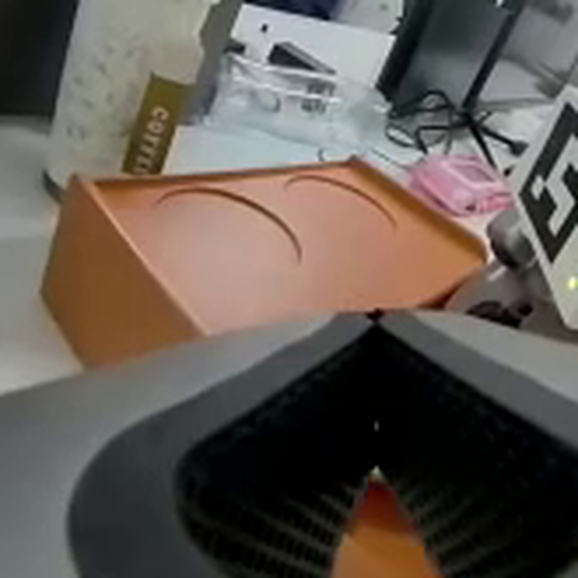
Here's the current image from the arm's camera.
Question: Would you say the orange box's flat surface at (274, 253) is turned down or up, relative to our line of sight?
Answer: up

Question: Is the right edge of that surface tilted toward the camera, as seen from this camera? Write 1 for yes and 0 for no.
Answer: 0

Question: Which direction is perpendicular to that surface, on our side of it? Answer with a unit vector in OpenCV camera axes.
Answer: [0.36, -0.72, -0.59]

